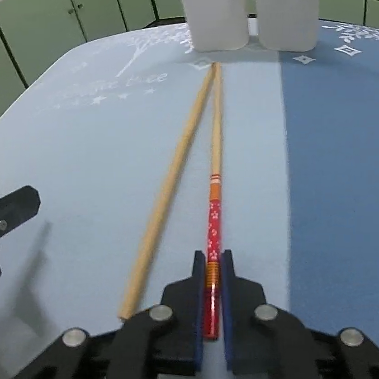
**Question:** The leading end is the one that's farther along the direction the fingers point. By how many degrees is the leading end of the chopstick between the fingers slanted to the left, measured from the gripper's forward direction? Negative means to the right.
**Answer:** -2

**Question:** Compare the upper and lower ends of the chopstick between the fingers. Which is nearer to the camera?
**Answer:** The lower end

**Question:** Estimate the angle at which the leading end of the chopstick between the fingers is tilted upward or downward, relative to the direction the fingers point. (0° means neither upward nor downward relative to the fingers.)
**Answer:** Upward by 35°

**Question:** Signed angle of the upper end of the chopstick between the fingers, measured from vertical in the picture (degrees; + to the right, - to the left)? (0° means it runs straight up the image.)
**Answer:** 2

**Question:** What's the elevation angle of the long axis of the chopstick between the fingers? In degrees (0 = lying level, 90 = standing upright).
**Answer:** 1°

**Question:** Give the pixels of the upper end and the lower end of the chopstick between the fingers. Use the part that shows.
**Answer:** <218, 65> and <211, 339>

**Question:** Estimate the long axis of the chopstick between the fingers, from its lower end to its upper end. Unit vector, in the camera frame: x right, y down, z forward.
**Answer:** x=0.08, y=-0.76, z=0.64

